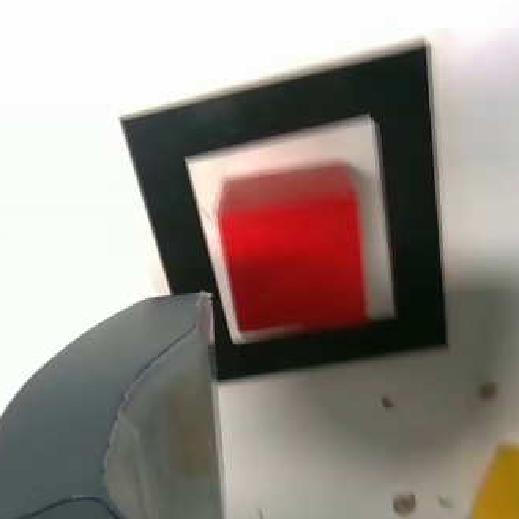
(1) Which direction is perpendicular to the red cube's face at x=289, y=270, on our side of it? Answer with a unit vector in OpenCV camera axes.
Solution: [0.00, 0.34, -0.94]
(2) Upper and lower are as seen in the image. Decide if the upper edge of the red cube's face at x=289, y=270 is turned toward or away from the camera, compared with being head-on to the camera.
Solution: Toward.
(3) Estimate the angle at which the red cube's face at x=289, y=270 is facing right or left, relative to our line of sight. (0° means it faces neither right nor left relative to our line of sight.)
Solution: 3° right.
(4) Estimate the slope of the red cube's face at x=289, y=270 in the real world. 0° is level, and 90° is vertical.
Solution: 1°.
